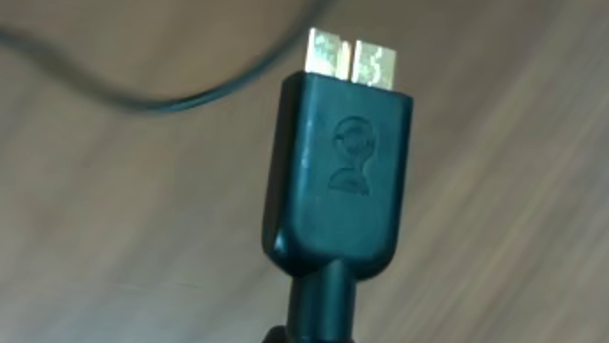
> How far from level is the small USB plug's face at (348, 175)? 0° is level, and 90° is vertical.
30 deg
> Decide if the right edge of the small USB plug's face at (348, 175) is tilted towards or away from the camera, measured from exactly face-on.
away
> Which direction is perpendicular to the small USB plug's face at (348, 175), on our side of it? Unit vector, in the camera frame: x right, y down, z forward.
[0.24, -0.11, -0.96]
